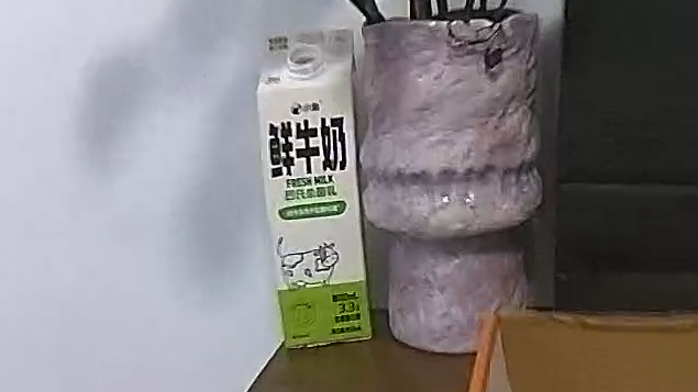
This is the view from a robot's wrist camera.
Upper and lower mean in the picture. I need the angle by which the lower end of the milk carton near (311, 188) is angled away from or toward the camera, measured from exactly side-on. Away from the camera by 12 deg.
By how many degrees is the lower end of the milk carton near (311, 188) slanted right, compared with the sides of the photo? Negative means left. 5
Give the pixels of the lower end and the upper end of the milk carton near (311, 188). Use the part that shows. (329, 346) and (304, 30)
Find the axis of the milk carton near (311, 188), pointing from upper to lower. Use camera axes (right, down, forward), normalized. (0.09, 0.97, 0.21)
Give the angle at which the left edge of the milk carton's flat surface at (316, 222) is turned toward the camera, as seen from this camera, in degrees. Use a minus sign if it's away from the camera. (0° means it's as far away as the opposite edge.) -6
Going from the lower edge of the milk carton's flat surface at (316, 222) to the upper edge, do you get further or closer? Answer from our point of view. Closer.
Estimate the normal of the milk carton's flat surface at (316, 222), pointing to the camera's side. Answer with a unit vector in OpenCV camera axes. (-0.07, 0.24, -0.97)
